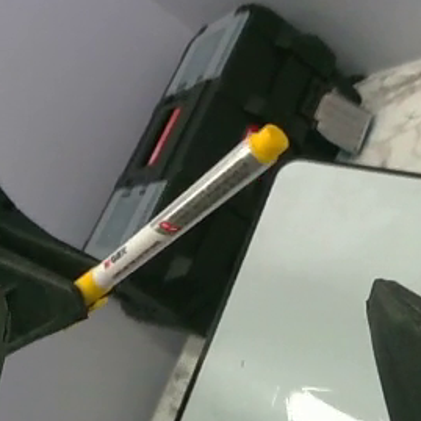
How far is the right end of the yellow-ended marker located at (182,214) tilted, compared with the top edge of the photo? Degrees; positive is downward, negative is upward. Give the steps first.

Ends: right (283,132); left (80,296)
Result: -39

